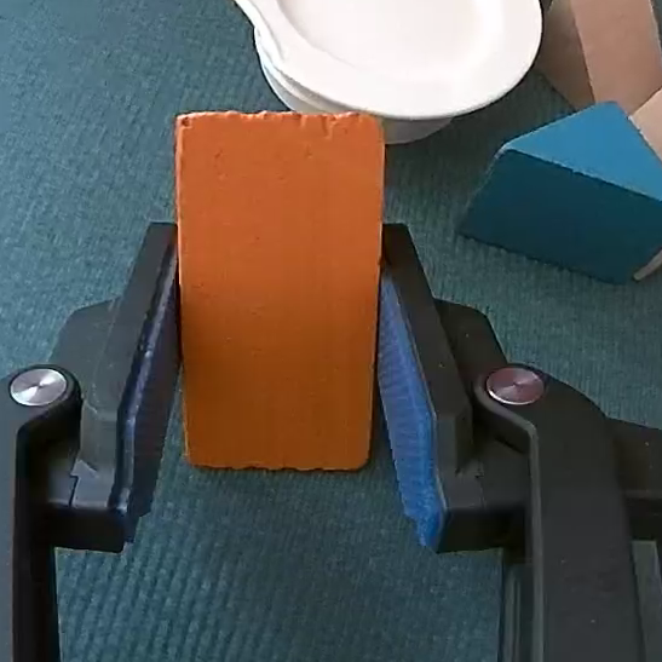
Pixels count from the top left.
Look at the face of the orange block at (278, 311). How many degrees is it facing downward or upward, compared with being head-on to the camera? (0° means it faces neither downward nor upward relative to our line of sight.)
24 degrees downward.
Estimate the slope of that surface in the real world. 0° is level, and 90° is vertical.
44 degrees.
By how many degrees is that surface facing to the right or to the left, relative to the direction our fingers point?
1 degree to the right.
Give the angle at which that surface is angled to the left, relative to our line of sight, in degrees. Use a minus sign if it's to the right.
-1
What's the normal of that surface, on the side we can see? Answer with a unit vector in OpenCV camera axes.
[0.09, 0.43, -0.90]
